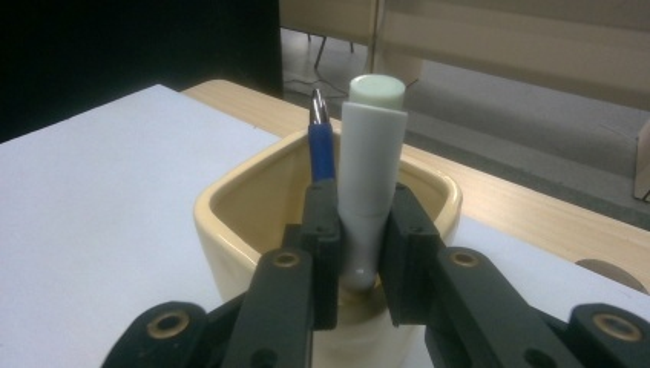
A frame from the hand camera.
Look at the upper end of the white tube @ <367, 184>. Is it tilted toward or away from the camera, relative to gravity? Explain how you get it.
Ends: upper <377, 75>; lower <356, 292>
Axis, lower to upper (right, down, forward): [0.03, -0.89, -0.45]
Up: [0.00, -0.76, -0.65]
Result: Away
